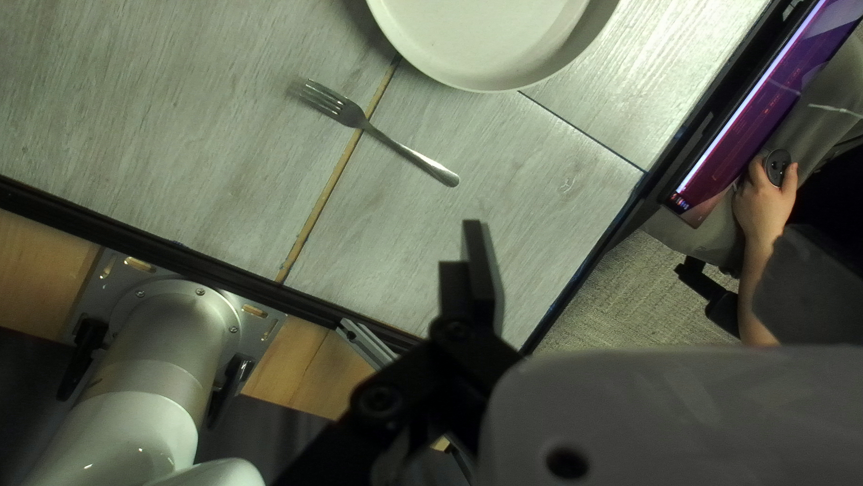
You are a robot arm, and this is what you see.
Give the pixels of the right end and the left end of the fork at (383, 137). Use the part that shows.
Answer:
(457, 184) and (303, 86)
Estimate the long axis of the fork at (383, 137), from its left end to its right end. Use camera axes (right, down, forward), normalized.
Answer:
[0.80, 0.45, 0.38]
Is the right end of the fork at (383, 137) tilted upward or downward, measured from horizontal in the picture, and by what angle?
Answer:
Downward by 32 degrees
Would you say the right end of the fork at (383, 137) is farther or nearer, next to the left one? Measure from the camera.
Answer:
Farther
